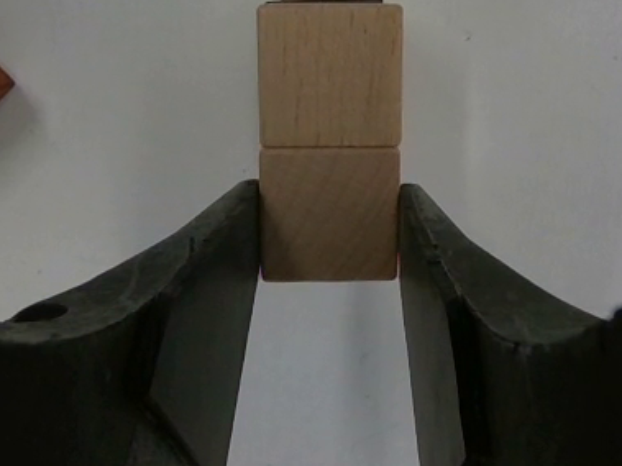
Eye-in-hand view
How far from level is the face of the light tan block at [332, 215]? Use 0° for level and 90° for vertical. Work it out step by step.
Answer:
Normal (right, down, forward): [-0.04, 0.38, -0.93]
Up: [-0.04, 0.35, -0.94]
Result: 2 deg
